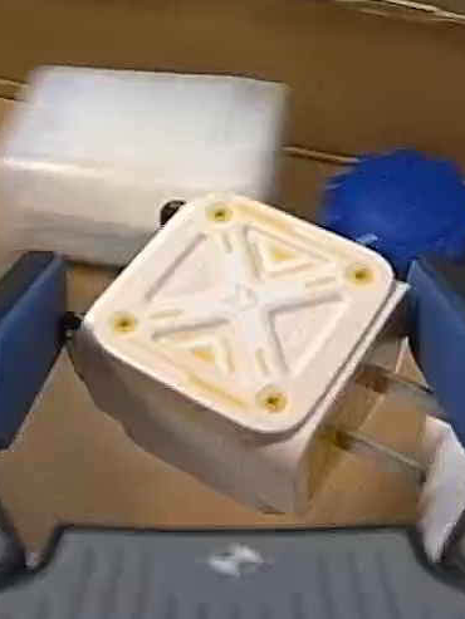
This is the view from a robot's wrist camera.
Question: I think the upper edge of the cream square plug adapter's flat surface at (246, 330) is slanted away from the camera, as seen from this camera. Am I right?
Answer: yep

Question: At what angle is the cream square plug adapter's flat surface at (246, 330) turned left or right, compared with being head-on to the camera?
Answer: left by 1 degree

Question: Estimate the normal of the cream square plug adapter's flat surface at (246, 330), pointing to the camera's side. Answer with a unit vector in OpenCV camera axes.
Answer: x=-0.02, y=-0.63, z=-0.77

